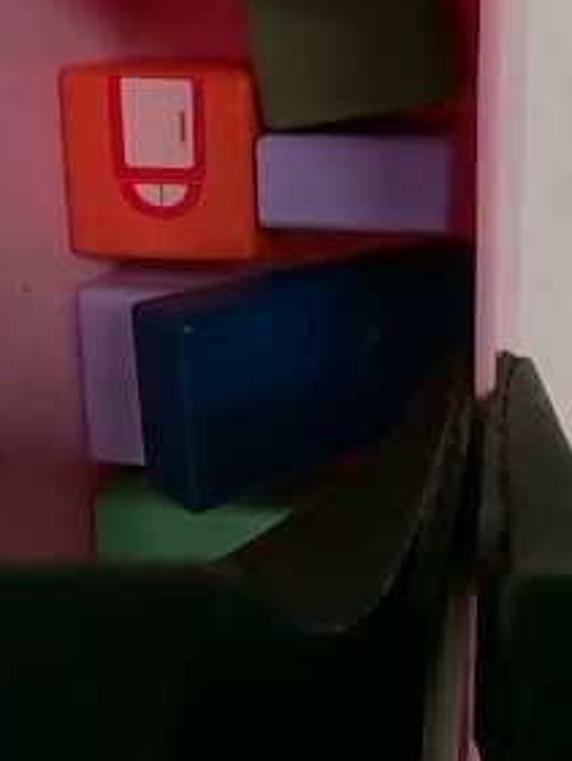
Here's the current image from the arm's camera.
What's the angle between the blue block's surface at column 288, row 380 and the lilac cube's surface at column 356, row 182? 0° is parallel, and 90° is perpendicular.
37°
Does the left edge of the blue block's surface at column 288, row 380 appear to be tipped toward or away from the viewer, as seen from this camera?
toward
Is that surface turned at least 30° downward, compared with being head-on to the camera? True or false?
false
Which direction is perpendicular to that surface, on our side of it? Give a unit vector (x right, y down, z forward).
[0.42, 0.22, -0.88]
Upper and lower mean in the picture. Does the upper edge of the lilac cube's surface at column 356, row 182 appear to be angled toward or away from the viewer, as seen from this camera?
toward
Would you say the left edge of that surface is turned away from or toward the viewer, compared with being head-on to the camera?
away
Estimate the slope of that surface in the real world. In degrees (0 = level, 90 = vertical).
37°
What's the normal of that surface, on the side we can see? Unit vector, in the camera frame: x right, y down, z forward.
[-0.21, 0.32, -0.92]
